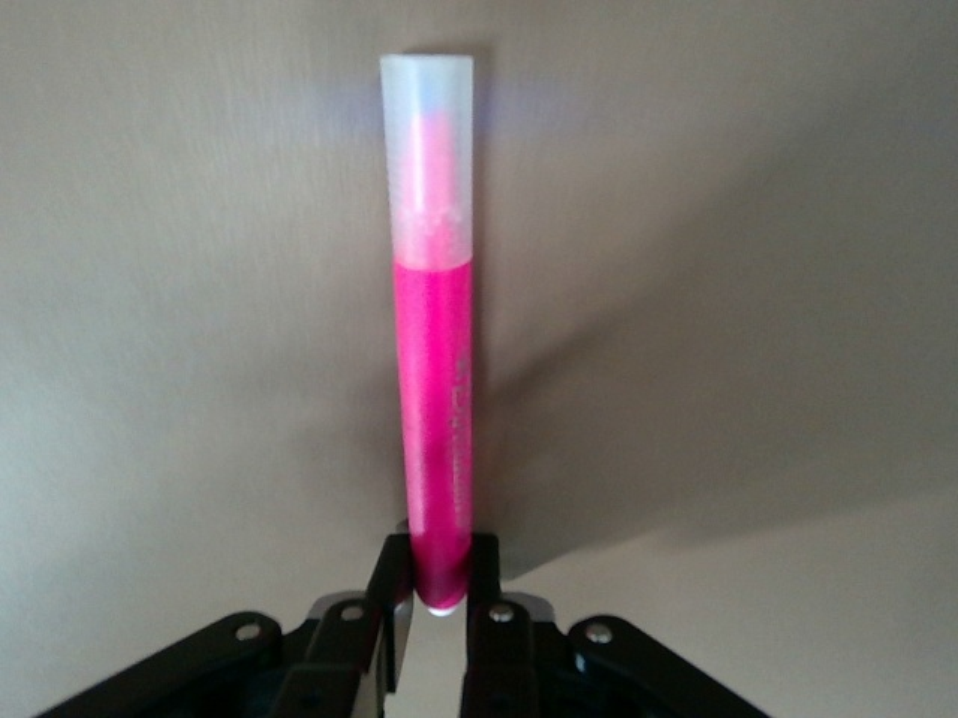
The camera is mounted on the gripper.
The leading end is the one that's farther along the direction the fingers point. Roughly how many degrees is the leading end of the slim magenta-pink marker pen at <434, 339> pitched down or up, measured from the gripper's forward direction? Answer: 72 degrees down
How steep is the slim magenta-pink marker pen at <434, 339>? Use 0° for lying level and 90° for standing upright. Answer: 4 degrees
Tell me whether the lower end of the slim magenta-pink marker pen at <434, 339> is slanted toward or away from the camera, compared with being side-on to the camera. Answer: Away
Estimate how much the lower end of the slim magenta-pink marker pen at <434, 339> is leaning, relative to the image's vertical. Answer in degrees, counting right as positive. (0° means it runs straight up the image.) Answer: 2
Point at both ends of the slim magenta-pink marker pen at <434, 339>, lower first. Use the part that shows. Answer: <443, 614> and <426, 55>
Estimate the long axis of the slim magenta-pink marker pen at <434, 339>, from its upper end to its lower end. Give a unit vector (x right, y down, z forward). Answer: x=0.00, y=0.91, z=0.41
